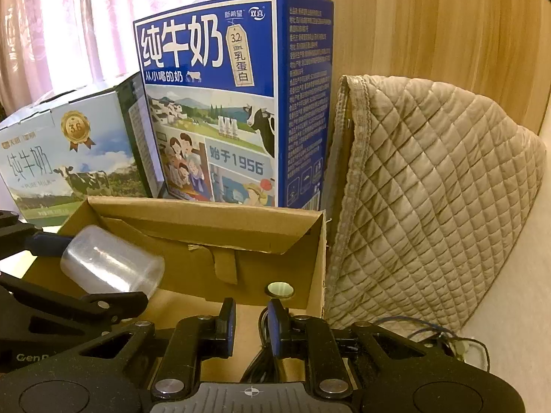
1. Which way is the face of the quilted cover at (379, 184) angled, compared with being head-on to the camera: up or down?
down
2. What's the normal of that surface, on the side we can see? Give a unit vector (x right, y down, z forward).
[0.01, 0.49, -0.87]
